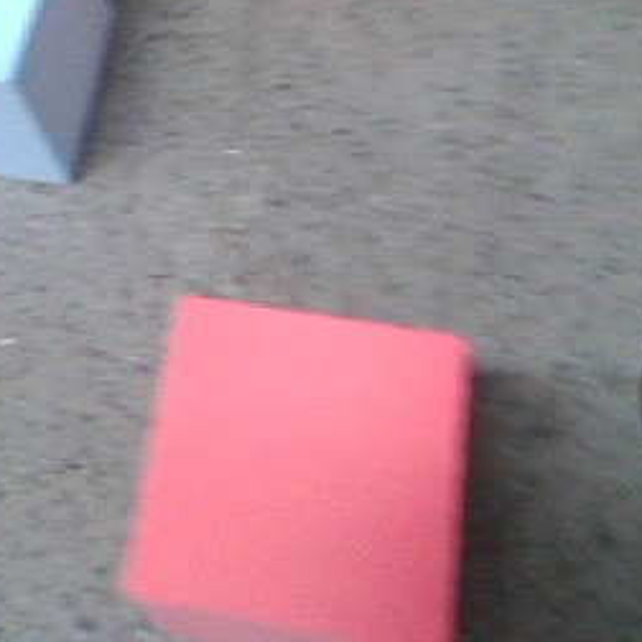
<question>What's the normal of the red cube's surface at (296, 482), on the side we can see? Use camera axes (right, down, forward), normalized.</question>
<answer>[-0.05, -0.33, -0.94]</answer>
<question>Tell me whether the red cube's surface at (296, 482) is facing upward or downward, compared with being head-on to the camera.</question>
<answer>up</answer>
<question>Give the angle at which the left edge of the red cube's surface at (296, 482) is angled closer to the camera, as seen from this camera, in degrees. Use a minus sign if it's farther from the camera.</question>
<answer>-4</answer>
